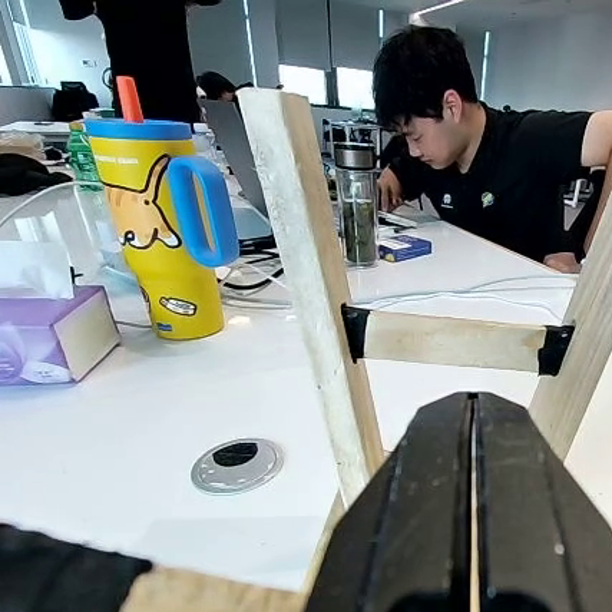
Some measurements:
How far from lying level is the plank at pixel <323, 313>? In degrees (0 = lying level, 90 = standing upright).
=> 80 deg
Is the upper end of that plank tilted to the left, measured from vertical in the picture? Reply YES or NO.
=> YES
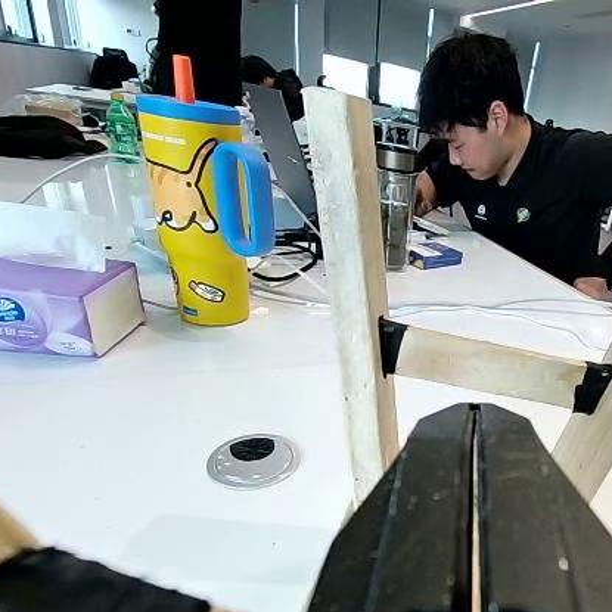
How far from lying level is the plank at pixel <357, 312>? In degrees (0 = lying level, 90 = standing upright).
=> 76 deg
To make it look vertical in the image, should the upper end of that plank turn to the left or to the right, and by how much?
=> turn it 6 deg right
